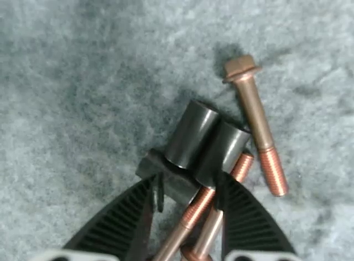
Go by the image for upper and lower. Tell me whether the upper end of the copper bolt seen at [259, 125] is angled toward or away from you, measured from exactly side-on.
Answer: Toward
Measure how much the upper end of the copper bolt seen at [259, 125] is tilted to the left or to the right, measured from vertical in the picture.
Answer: 18 degrees left
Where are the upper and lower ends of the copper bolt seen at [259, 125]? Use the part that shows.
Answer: [237, 58] and [281, 195]
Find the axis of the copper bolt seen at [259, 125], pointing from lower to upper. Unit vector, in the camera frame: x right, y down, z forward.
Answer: (-0.35, -0.93, -0.15)
